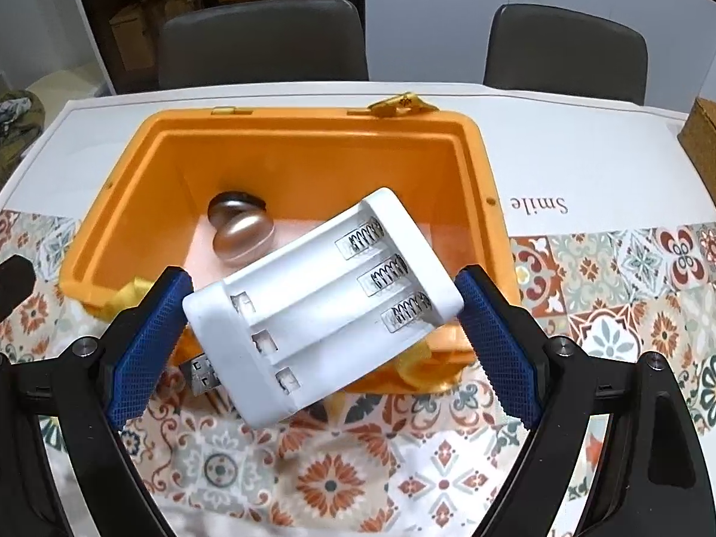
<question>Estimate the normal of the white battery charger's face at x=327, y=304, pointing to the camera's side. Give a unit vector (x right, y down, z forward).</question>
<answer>x=0.10, y=-0.20, z=-0.97</answer>
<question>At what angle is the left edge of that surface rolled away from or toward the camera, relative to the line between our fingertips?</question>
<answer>0°</answer>
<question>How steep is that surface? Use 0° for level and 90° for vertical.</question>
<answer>18°</answer>
